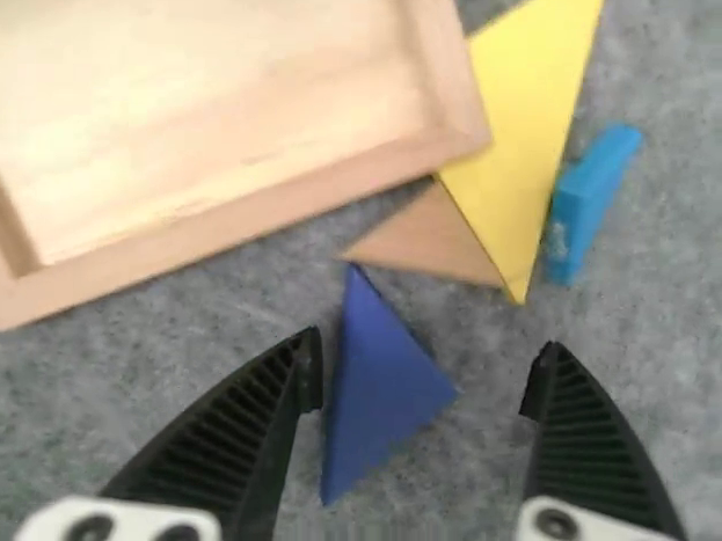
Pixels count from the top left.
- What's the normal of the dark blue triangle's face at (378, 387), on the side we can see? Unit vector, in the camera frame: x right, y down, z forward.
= (0.22, 0.19, -0.96)
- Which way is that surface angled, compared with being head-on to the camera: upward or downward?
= Down.
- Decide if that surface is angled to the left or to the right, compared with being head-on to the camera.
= Right.
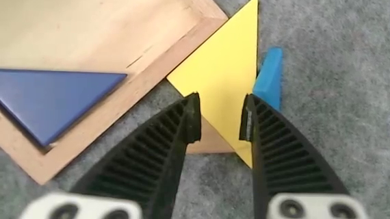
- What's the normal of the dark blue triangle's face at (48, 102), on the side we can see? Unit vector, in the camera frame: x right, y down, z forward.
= (0.17, 0.04, -0.98)
